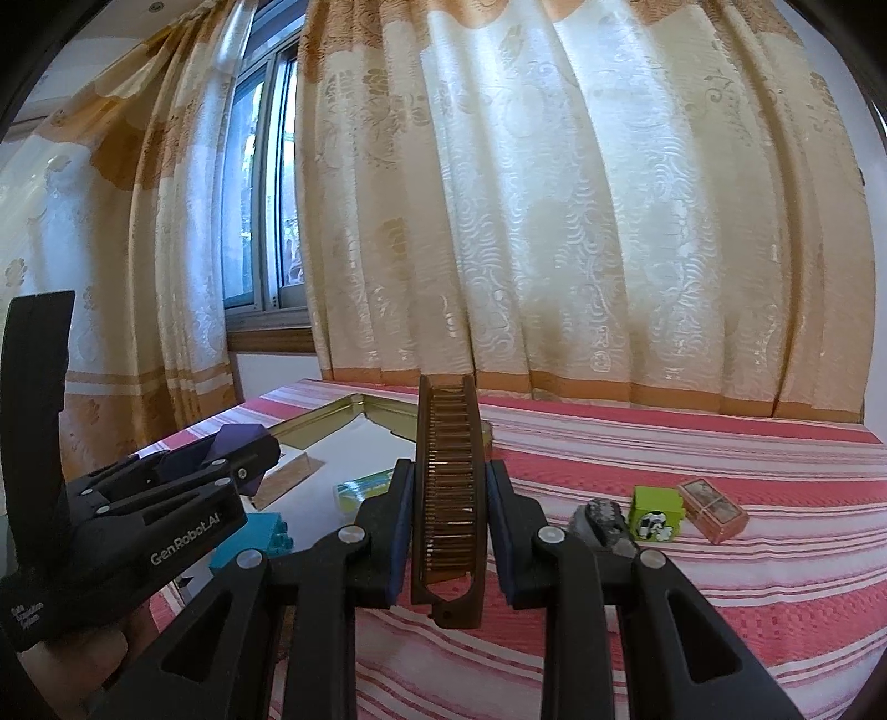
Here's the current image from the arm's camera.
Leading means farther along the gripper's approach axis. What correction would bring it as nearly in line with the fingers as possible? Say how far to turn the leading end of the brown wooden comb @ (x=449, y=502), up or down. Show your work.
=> Ends: upper (x=451, y=375); lower (x=448, y=628)
Axis, lower to upper (right, down, forward): x=0.02, y=-0.71, z=0.71
Fingers: x=0.01, y=-0.19, z=0.98
Result: Turn it 34° down
